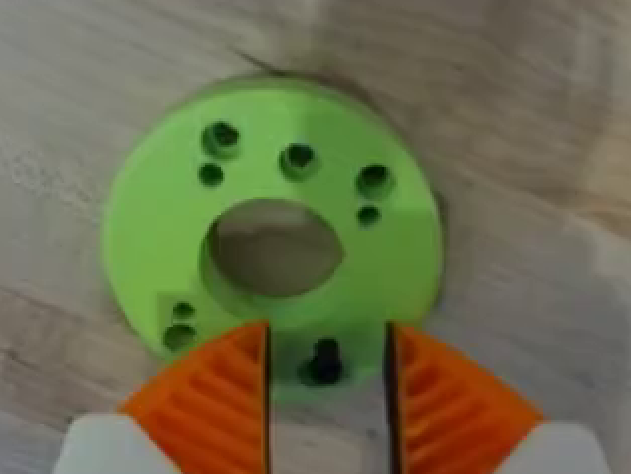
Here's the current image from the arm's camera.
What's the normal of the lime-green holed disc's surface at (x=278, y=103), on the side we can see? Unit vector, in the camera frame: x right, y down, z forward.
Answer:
x=-0.02, y=0.40, z=-0.92
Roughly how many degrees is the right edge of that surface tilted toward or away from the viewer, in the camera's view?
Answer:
4 degrees toward.
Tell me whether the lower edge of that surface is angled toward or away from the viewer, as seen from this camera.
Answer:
Away.
